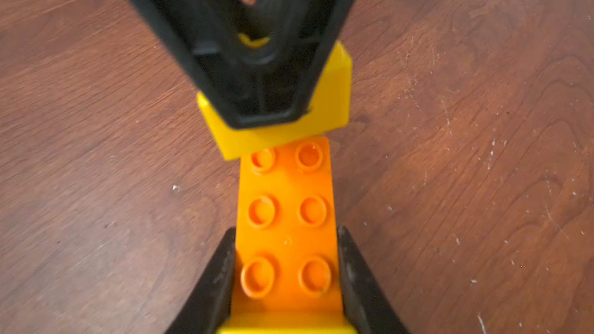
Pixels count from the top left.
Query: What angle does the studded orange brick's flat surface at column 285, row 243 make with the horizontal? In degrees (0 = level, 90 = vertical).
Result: 8 degrees
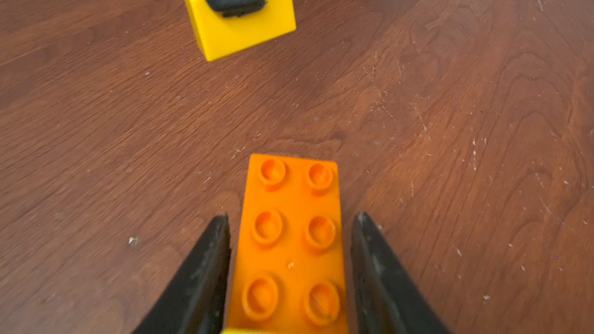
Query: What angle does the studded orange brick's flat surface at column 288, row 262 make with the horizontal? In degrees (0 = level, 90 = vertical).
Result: 8 degrees
